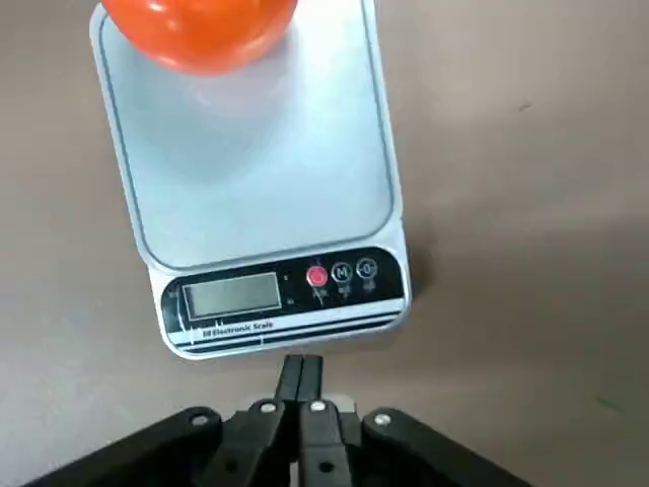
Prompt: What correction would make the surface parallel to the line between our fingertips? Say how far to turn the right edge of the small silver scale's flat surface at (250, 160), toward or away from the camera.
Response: turn it toward the camera by 3°

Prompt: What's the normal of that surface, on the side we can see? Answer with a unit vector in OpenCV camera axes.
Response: [0.03, 0.08, -1.00]

